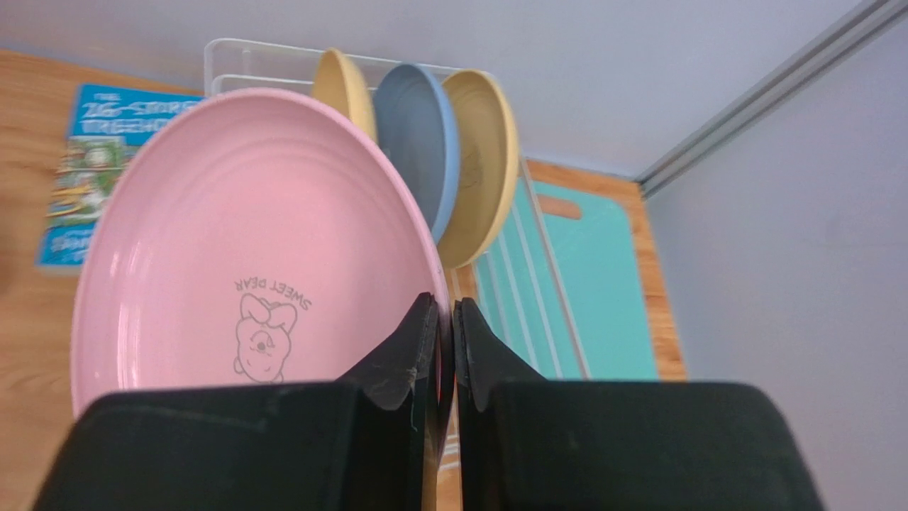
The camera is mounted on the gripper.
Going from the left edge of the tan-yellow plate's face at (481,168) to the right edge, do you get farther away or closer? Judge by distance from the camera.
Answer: Closer.
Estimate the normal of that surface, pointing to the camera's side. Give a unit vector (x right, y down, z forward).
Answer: (-0.86, 0.03, -0.51)
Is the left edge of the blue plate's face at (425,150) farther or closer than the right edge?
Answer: Farther.
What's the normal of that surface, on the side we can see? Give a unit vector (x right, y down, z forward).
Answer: (-0.81, -0.01, -0.58)
